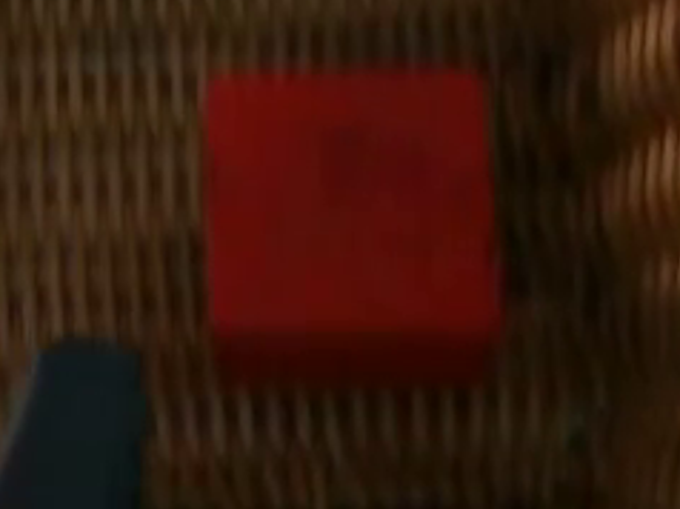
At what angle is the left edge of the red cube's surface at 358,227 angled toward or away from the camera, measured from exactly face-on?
Toward by 5°
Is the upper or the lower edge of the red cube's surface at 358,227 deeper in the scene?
Upper
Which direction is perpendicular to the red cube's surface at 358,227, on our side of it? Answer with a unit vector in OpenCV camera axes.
[0.07, -0.26, -0.96]
